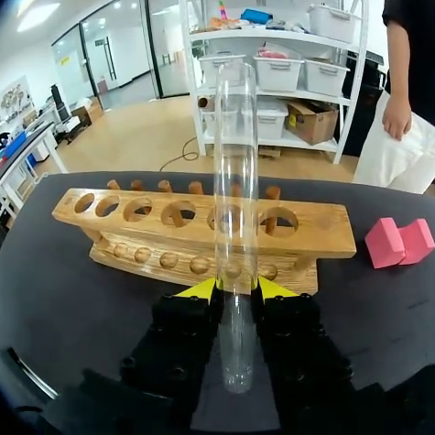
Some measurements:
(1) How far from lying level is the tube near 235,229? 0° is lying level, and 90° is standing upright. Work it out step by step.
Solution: Ends: upper 234,62; lower 240,393
Axis, lower to upper (right, down, forward): (-0.01, -1.00, 0.02)
Up: (-0.12, -0.59, -0.80)
Result: 35°
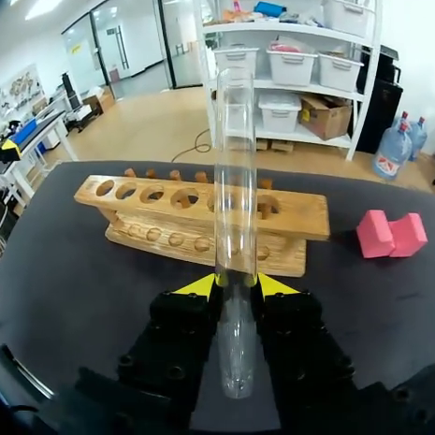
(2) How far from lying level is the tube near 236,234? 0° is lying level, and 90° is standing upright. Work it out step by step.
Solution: Ends: lower 240,398; upper 235,67
Axis, upper to lower (right, down, forward): (0.00, 0.99, -0.12)
Up: (-0.14, -0.56, -0.82)
Result: 27°
